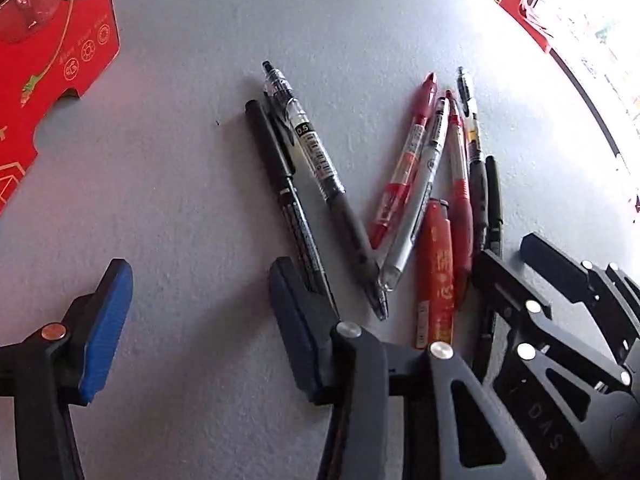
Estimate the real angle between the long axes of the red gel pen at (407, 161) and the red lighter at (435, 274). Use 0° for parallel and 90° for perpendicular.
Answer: 25 deg
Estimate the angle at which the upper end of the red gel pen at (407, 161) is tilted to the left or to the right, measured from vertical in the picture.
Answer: 19 deg right
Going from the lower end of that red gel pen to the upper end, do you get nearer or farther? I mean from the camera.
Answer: Farther
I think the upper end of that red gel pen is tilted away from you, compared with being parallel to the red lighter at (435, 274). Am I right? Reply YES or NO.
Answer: YES
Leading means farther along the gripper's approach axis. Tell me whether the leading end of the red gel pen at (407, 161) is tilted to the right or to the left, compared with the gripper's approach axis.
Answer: Right
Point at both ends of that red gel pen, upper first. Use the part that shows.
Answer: (431, 72) and (372, 248)
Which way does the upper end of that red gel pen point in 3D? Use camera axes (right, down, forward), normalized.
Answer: x=0.45, y=-0.78, z=0.44
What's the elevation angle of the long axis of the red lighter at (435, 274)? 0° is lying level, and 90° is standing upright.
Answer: 0 deg
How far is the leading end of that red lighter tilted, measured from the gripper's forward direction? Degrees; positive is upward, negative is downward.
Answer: 47
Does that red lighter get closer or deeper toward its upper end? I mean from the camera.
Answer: Deeper
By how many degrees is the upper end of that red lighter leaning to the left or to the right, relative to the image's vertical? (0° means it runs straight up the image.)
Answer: 1 deg left
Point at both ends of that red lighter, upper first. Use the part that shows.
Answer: (430, 199) and (432, 349)
